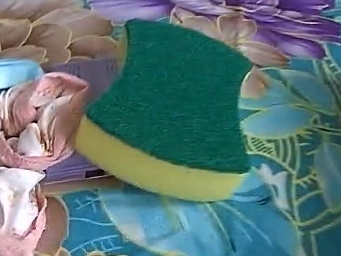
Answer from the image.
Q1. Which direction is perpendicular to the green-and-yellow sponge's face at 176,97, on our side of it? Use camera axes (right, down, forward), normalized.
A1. x=0.28, y=-0.63, z=-0.72

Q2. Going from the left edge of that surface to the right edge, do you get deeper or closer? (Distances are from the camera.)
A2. Deeper.

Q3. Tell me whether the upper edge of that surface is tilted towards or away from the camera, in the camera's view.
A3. Away from the camera.

